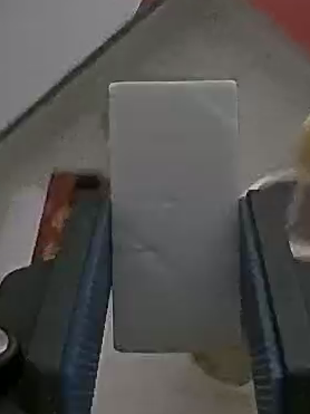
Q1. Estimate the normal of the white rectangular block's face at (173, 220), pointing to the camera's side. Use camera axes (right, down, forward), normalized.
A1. x=0.00, y=0.08, z=-1.00

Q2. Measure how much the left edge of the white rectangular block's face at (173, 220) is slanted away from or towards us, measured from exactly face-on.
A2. towards us by 2 degrees

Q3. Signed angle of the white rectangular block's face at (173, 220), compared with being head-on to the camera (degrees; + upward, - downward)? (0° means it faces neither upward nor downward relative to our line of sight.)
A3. -6

